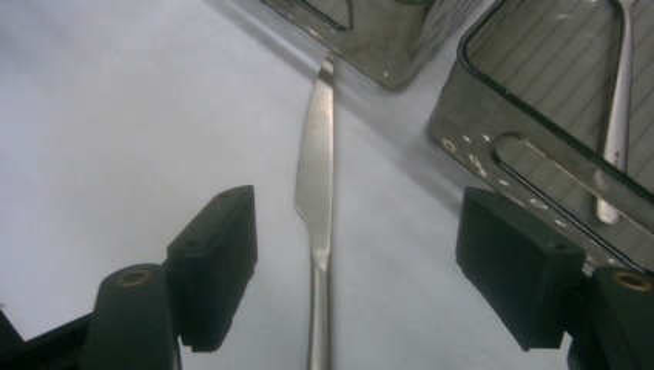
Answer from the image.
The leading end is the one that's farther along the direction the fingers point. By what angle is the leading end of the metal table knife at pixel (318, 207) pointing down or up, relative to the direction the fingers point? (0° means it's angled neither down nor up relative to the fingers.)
60° up.
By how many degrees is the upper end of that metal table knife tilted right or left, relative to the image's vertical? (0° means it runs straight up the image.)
0°.
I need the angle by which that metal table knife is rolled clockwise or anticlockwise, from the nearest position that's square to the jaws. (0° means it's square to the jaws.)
0°.
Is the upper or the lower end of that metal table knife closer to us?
Lower.
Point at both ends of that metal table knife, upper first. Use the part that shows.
(319, 54) and (318, 369)
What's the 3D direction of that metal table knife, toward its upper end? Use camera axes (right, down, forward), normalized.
[0.00, -0.98, 0.22]
